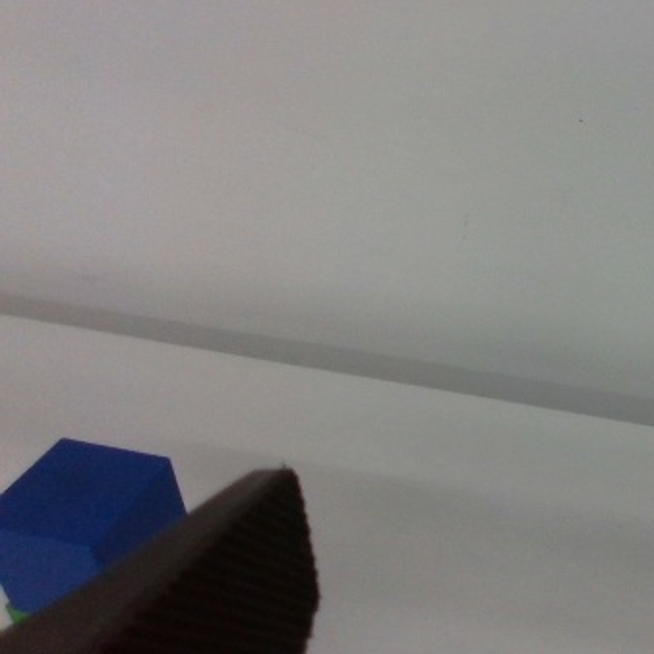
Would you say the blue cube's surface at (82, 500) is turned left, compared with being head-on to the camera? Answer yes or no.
Yes.
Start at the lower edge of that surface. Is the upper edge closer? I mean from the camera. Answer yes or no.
No.
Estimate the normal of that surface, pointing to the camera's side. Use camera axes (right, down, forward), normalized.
x=-0.08, y=-0.74, z=-0.67
